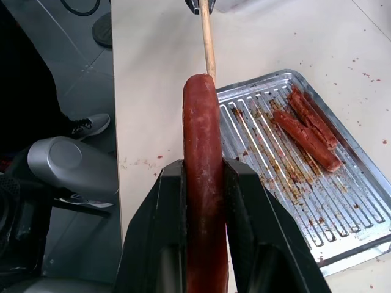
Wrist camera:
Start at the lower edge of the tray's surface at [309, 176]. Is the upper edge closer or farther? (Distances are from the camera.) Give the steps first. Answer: Normal (right, down, forward): (-0.08, -0.46, -0.88)
Result: farther
